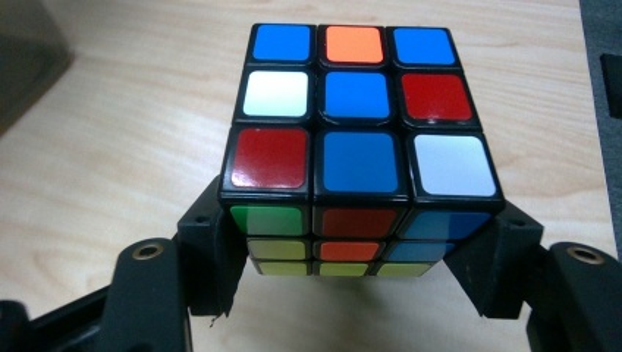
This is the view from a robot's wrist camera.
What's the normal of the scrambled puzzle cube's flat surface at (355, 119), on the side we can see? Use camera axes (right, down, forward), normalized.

[-0.01, -0.44, -0.90]

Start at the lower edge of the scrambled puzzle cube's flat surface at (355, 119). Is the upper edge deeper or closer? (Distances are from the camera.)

deeper

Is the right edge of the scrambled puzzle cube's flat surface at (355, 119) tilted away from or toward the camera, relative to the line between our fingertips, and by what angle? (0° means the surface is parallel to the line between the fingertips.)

1° toward the camera

